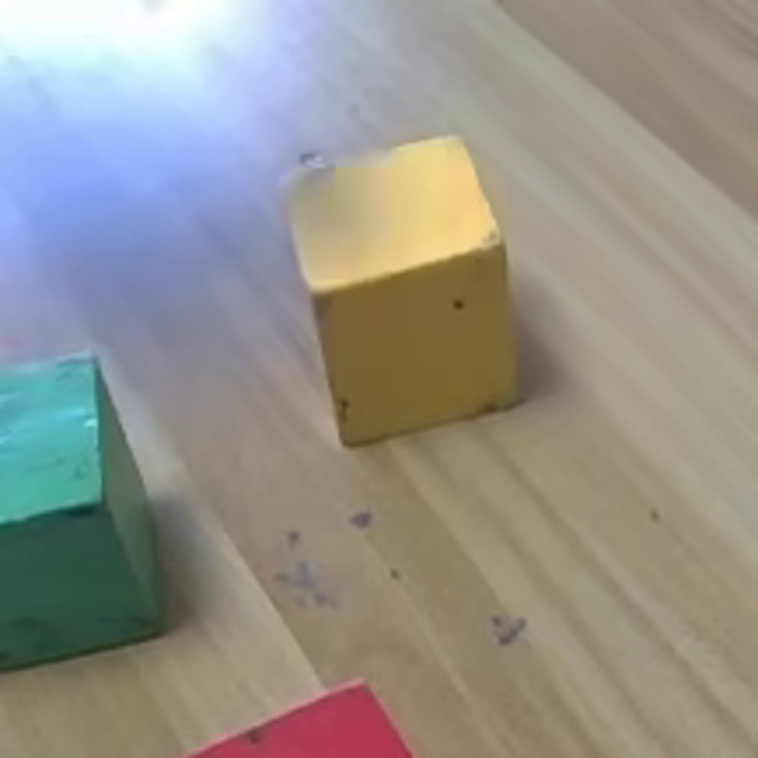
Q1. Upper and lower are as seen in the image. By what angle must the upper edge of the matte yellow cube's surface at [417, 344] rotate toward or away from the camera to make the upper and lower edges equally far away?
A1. turn it 36° away from the camera

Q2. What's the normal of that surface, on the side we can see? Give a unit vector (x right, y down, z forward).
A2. x=0.17, y=0.59, z=-0.79

